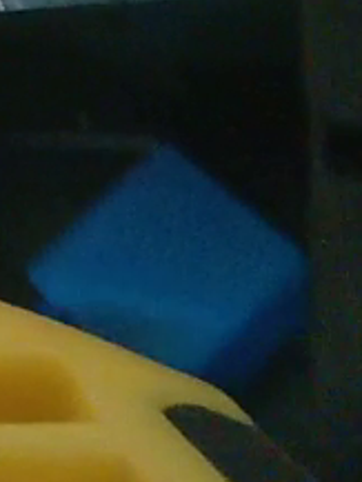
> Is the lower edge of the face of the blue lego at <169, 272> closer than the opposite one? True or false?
True.
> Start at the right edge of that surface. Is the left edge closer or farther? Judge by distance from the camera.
Farther.
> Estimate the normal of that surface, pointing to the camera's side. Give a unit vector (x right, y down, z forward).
[-0.22, -0.19, -0.96]
